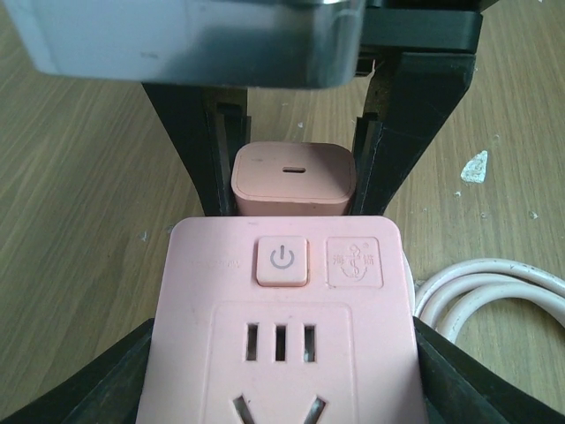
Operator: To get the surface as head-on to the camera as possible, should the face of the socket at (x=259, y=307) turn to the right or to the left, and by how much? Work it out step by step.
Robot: Normal (right, down, forward): [-0.04, -0.50, -0.86]
Result: turn it to the right by 6°
